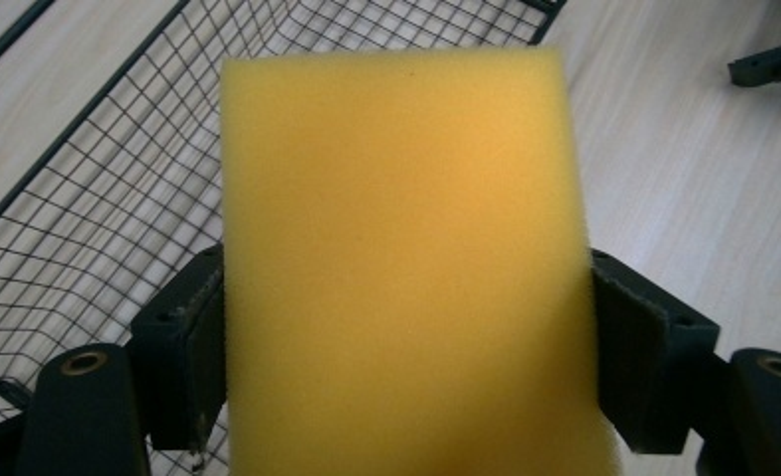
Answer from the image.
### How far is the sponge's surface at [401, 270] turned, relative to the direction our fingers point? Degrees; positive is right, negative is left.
2

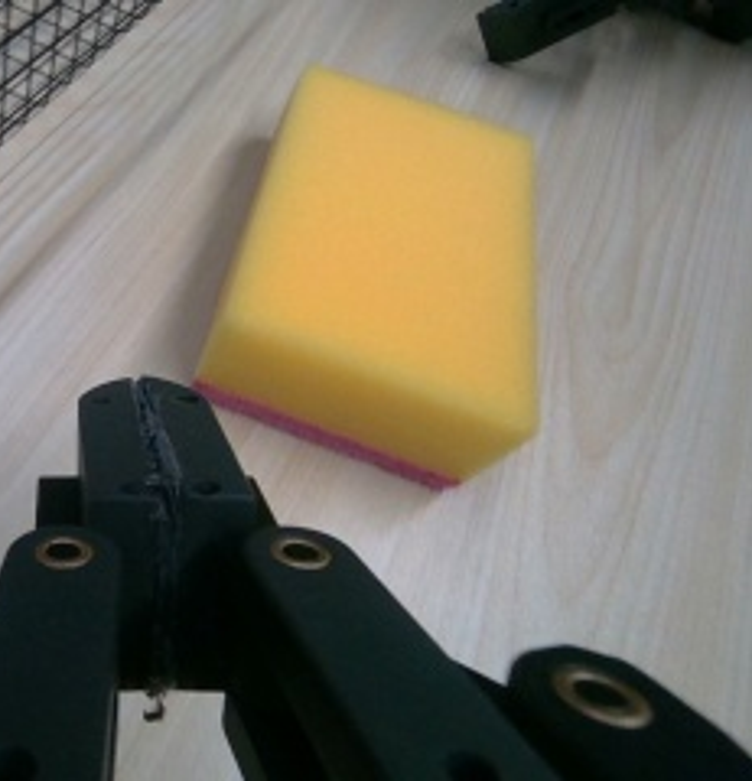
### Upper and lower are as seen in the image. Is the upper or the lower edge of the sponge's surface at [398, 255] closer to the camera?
the lower edge

